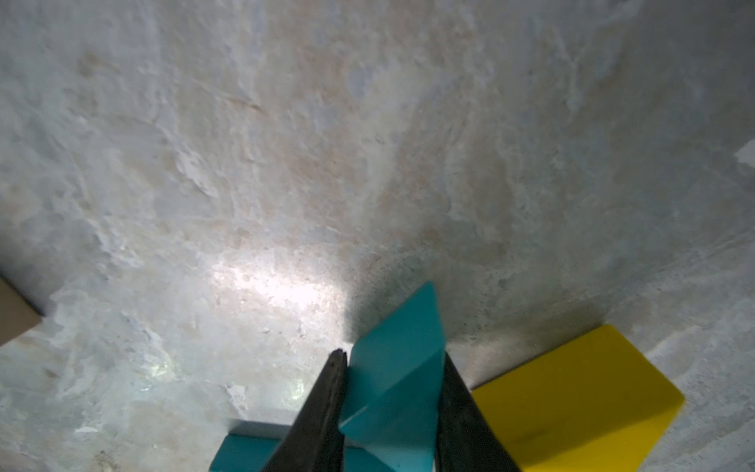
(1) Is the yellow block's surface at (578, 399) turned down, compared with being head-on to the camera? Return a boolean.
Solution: false
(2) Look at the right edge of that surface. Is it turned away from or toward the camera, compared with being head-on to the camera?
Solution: toward
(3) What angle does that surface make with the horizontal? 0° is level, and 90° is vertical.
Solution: 87°
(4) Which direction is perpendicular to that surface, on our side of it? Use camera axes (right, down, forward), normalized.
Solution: (-0.60, -0.73, -0.32)
